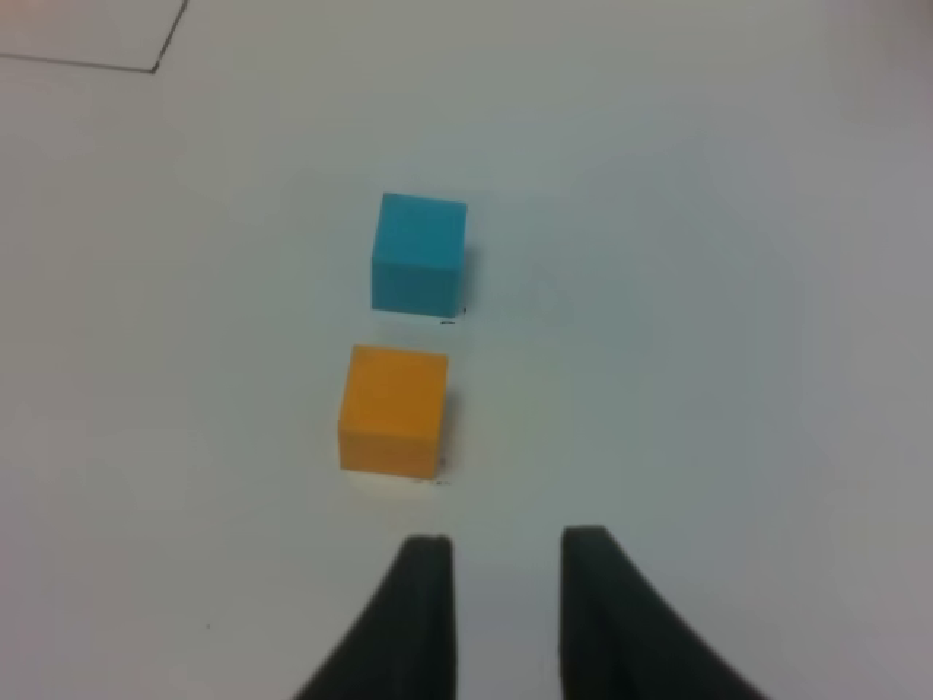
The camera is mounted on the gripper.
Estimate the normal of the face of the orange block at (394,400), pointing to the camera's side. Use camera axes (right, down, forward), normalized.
(0.06, -0.54, -0.84)
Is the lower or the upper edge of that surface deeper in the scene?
The upper edge
